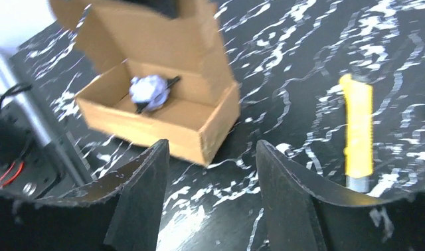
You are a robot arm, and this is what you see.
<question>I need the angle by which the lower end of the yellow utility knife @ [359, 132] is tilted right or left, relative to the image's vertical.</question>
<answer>2 deg left</answer>
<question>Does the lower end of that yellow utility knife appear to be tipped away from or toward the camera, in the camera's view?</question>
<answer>toward</answer>
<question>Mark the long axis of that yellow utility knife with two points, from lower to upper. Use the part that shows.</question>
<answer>[357, 191] and [360, 73]</answer>
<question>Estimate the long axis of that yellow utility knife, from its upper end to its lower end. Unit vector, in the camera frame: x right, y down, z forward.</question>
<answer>[-0.26, 0.89, -0.37]</answer>
